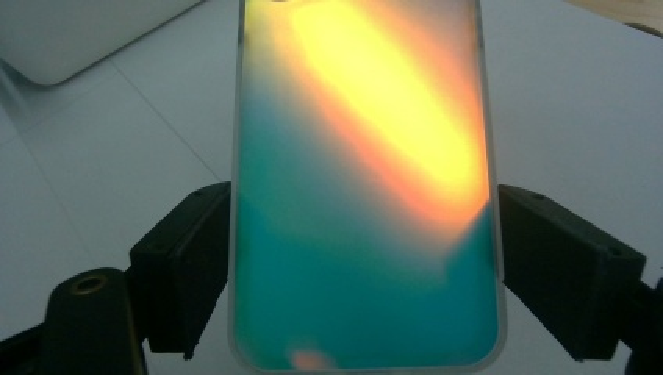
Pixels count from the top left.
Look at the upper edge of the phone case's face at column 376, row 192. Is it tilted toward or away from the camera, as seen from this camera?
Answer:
away
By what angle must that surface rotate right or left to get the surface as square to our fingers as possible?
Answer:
0°
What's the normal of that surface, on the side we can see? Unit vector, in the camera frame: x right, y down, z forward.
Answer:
x=0.00, y=-0.16, z=-0.99
